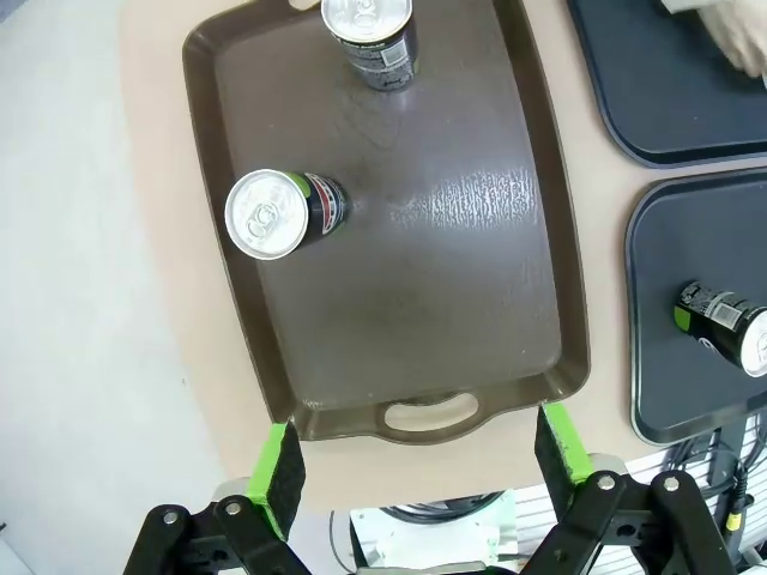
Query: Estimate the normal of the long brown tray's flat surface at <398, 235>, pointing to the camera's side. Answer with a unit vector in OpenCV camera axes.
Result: [-0.09, 0.22, -0.97]
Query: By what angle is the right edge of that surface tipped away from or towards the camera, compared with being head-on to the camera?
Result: 3° towards the camera
